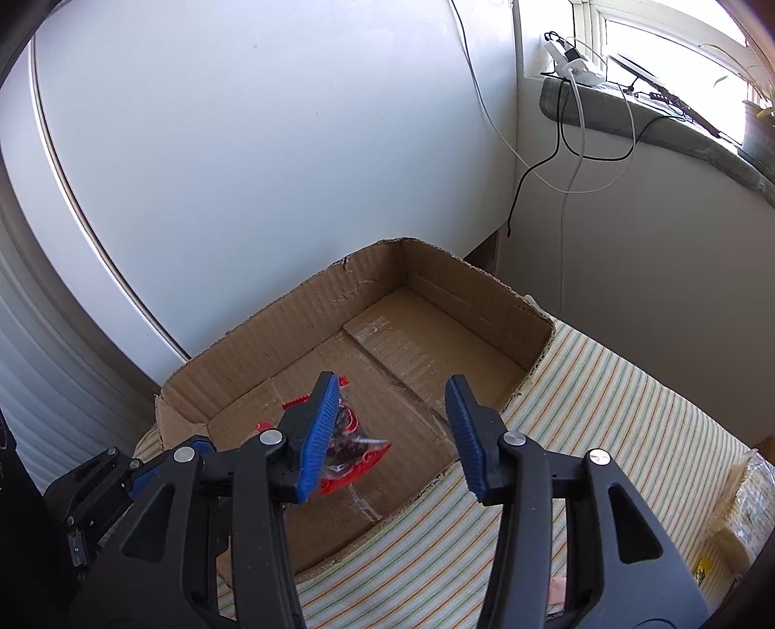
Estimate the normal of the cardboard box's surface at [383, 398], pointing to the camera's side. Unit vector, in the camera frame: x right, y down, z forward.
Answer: [-0.12, -0.65, -0.75]
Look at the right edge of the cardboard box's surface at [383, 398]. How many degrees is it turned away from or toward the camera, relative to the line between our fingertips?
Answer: 7 deg toward
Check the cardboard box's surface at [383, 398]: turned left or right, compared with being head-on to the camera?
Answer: left
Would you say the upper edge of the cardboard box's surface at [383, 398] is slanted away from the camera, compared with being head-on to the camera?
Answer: yes
